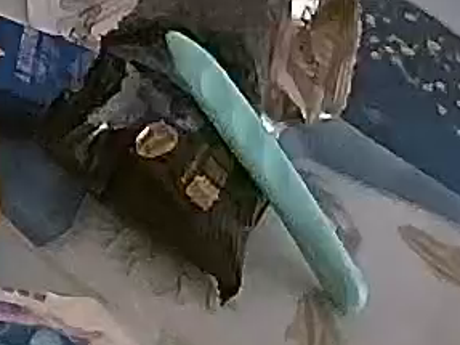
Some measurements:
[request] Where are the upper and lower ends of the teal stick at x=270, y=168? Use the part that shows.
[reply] x=174, y=29 and x=361, y=310
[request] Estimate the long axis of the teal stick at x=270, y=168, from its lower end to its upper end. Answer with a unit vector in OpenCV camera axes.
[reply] x=-0.57, y=-0.82, z=0.00
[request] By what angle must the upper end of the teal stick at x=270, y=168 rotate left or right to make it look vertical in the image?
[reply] turn it 34° right
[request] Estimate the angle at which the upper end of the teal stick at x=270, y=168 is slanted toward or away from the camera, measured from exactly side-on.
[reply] 1° toward
